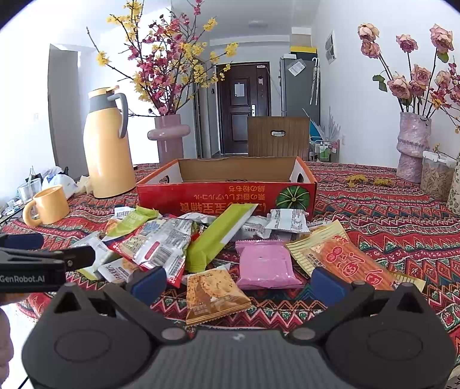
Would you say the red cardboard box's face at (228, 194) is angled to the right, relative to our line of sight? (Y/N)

N

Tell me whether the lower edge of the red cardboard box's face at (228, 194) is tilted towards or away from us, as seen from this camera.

away

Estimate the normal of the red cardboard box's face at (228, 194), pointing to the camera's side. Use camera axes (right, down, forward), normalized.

(-0.14, 0.38, -0.92)

